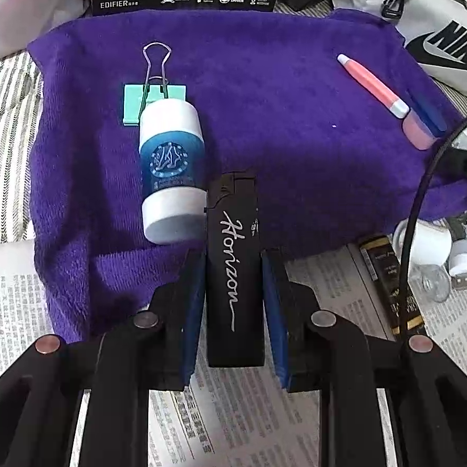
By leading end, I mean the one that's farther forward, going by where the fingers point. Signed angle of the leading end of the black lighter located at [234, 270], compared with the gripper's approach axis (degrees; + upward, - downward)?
46
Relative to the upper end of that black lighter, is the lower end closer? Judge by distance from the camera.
yes
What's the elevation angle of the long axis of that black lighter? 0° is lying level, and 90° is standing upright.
5°
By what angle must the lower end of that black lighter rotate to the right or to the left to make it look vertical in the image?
turn it to the left by 2°
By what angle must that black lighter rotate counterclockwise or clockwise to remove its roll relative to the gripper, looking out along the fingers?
turn it clockwise by 2°
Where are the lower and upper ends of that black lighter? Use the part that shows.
[237, 366] and [231, 172]
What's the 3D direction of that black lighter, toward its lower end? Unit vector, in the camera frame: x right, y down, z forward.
x=0.03, y=0.95, z=-0.32
